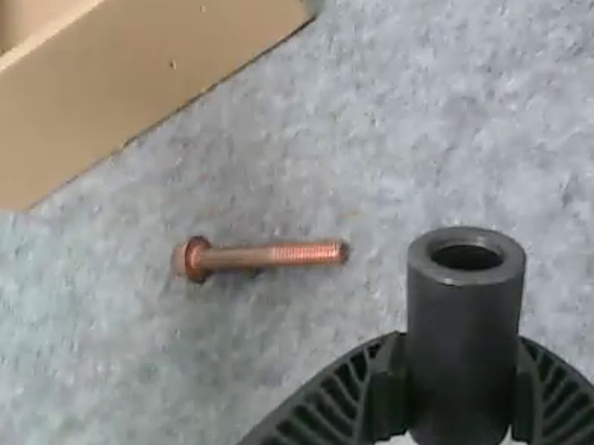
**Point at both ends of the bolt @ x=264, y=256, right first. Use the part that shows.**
x=349, y=250 and x=172, y=262

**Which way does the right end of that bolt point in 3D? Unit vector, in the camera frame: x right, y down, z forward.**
x=0.87, y=-0.08, z=-0.49

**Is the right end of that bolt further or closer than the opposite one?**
closer

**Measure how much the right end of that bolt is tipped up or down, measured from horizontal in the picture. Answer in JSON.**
{"direction": "up", "degrees": 4}

